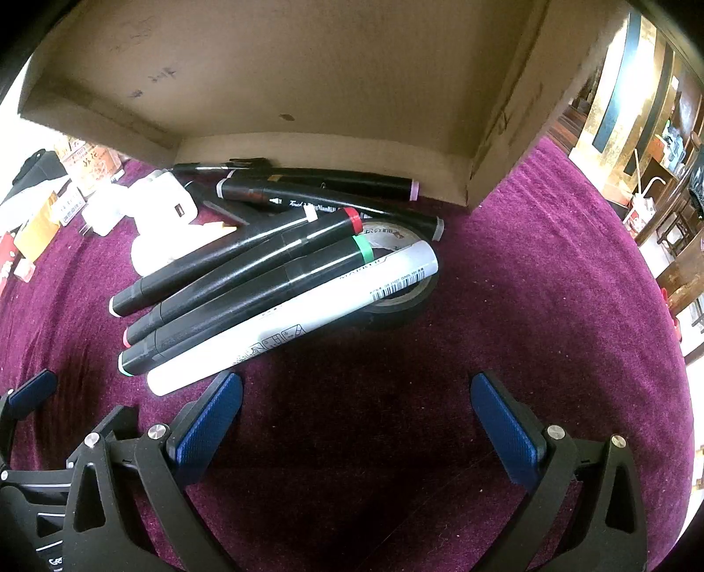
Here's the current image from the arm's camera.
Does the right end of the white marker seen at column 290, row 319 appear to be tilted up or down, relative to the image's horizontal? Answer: up
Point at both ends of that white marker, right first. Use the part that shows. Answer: column 434, row 252 and column 149, row 387
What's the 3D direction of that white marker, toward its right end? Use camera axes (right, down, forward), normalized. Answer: x=0.91, y=-0.42, z=0.03
